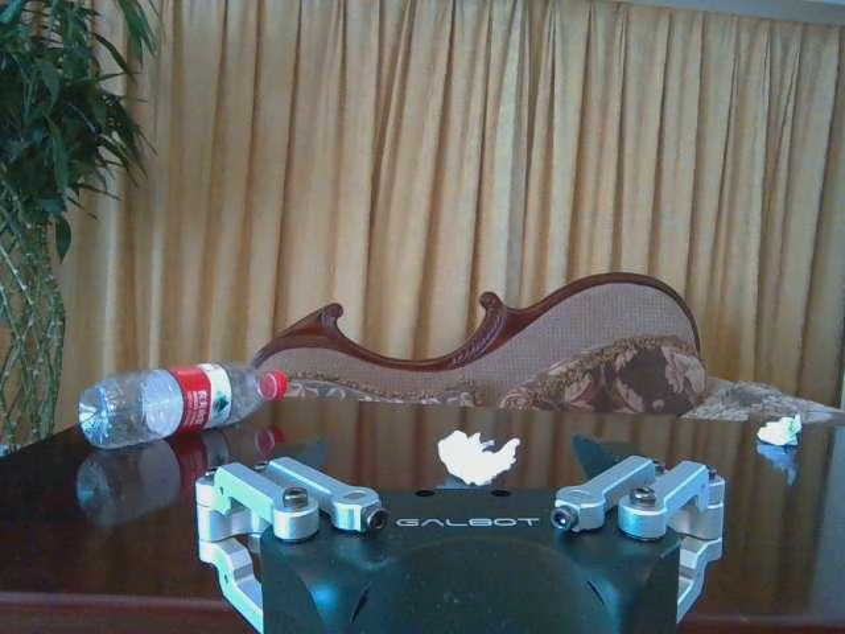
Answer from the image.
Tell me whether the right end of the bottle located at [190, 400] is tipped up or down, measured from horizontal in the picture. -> Up.
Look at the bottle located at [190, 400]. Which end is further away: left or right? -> The right end.
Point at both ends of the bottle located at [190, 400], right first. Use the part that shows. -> [286, 382] and [79, 421]
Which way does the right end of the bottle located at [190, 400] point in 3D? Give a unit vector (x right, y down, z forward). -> (0.53, -0.03, 0.85)
